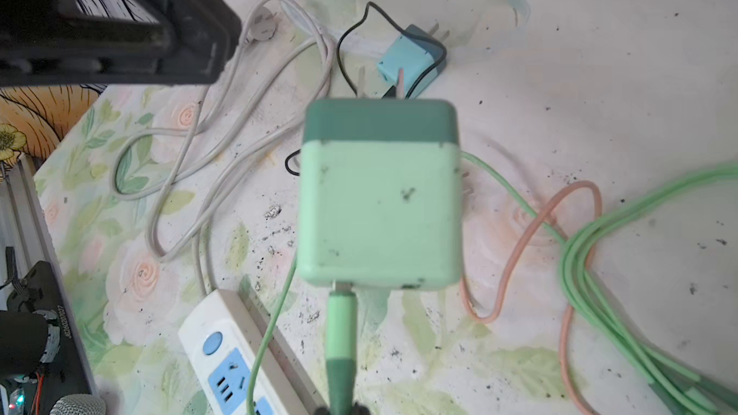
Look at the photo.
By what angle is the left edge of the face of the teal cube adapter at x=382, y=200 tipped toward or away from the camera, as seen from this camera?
5 degrees toward
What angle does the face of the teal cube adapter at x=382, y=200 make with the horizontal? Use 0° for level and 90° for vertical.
23 degrees
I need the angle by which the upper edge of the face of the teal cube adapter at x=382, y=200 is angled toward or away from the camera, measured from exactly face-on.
15 degrees away
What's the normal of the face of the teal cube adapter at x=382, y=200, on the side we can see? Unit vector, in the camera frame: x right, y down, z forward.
x=0.06, y=-0.25, z=-0.97
